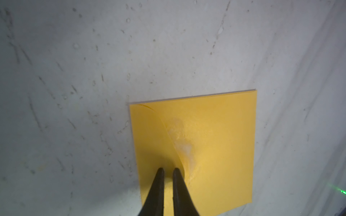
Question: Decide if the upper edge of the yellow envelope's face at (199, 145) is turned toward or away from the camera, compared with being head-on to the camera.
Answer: toward the camera

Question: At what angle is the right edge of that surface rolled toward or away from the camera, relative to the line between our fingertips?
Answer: 15° away from the camera

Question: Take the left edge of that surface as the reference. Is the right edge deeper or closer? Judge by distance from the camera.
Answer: deeper

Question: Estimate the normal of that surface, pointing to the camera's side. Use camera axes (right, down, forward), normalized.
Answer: x=0.28, y=0.17, z=-0.95

